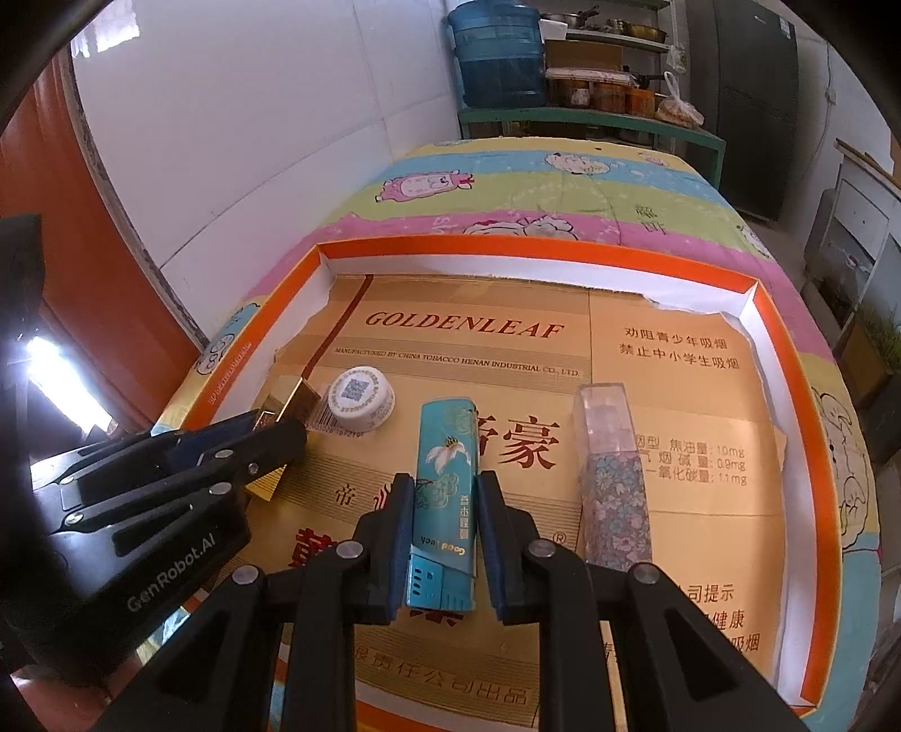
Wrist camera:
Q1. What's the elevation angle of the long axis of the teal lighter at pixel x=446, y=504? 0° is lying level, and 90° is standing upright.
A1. 1°

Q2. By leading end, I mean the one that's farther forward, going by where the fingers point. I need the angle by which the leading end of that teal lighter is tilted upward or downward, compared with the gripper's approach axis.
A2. upward by 39°

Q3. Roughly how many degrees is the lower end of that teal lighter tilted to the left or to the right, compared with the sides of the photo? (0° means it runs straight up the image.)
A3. to the left by 2°

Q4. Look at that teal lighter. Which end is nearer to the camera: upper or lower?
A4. the lower end

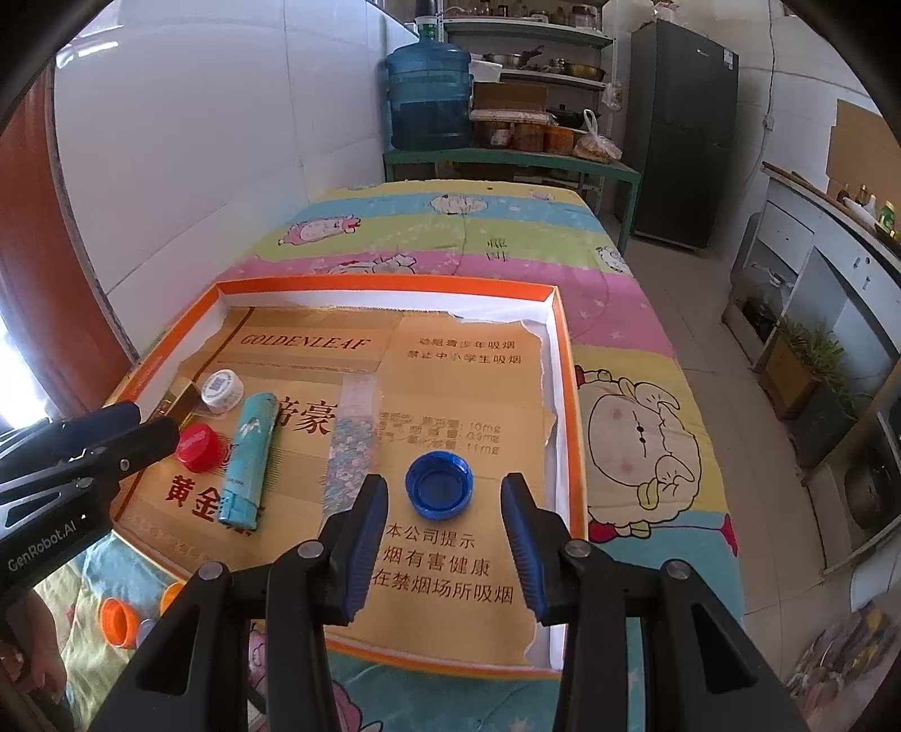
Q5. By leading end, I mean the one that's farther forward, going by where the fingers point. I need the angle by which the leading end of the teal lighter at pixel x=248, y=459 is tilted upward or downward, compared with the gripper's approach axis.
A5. upward by 36°

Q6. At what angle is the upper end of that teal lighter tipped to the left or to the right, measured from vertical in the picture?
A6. to the right by 11°

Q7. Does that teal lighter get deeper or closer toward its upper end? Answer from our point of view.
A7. deeper

